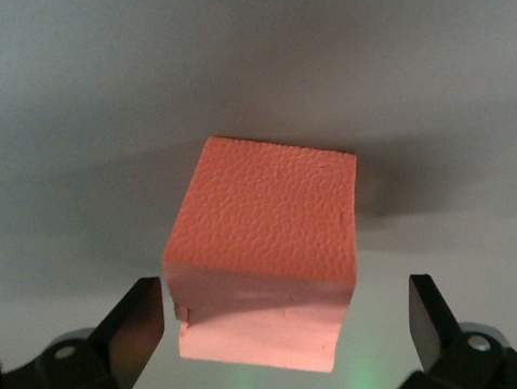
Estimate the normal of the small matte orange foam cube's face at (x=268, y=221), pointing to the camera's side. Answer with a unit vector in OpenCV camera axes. (0.01, -0.65, -0.76)
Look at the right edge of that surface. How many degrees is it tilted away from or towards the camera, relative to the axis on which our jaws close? 6° away
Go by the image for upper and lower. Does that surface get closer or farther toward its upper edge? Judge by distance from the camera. farther
